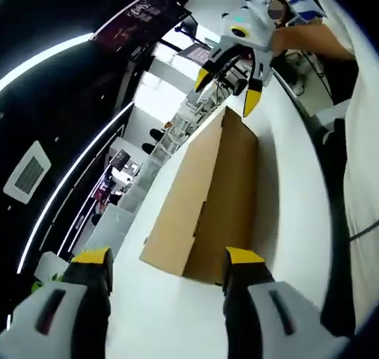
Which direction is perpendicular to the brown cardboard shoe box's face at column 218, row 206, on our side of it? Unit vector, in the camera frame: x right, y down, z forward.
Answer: [0.57, -0.33, -0.76]
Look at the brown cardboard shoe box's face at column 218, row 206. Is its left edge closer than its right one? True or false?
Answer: true
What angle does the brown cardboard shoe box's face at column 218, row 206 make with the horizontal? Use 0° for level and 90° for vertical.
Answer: 87 deg
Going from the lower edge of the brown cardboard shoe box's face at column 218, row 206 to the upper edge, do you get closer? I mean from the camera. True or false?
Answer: false
